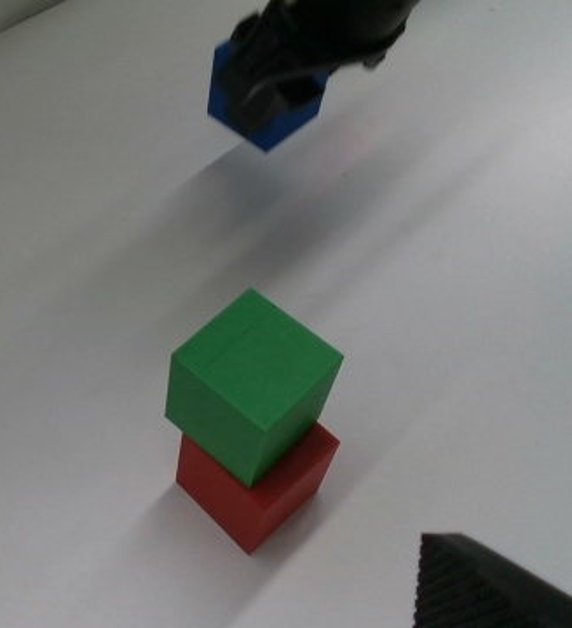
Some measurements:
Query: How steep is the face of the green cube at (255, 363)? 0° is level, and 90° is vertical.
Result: 5°
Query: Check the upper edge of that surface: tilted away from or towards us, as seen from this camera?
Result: away
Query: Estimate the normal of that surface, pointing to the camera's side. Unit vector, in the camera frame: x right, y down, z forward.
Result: x=0.10, y=-0.50, z=-0.86
